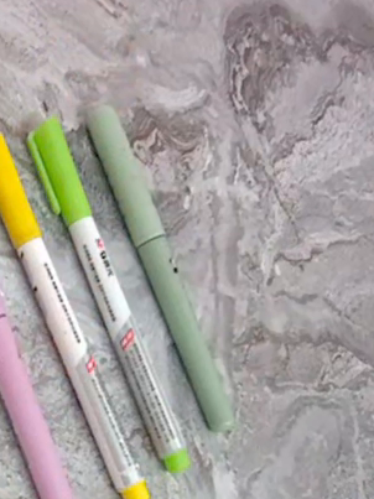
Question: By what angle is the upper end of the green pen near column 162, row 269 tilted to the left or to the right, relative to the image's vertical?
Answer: 21° left

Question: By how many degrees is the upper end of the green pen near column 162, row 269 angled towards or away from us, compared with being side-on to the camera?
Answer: 6° away

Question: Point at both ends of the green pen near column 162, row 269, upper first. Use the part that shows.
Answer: column 97, row 104 and column 225, row 431

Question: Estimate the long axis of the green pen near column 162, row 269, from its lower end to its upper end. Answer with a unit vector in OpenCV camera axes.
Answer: x=-0.40, y=-0.91, z=0.10

